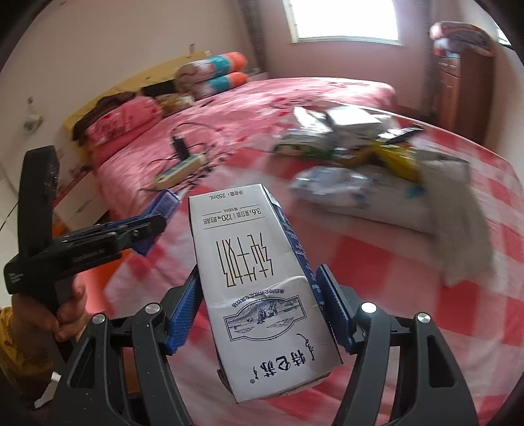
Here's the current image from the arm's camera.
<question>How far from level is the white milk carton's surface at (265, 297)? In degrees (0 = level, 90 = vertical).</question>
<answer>13°</answer>
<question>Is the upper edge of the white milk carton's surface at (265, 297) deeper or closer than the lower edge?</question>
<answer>Deeper</answer>
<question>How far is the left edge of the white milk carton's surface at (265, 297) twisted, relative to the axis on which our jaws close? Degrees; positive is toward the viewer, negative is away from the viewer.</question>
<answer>-1</answer>
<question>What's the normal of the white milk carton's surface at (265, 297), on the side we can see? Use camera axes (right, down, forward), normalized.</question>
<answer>[-0.02, -0.64, -0.77]</answer>
